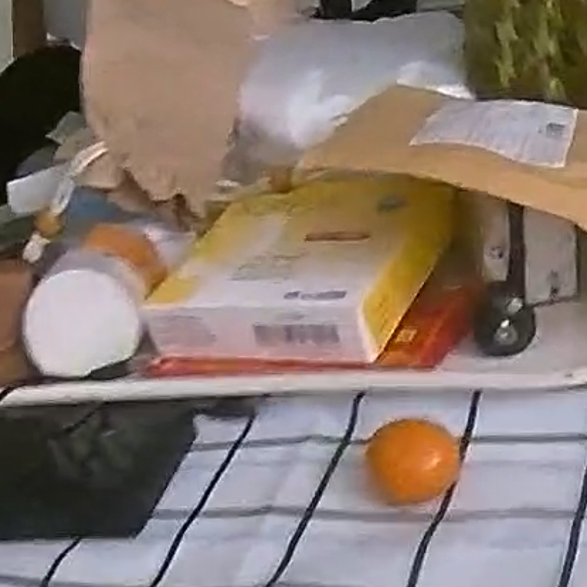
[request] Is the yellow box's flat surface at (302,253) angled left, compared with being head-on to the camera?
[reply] Yes.
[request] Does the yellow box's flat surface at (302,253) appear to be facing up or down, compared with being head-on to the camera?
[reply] Up.
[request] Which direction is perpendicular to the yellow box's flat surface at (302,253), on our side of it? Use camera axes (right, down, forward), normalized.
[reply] (-0.27, -0.81, -0.51)
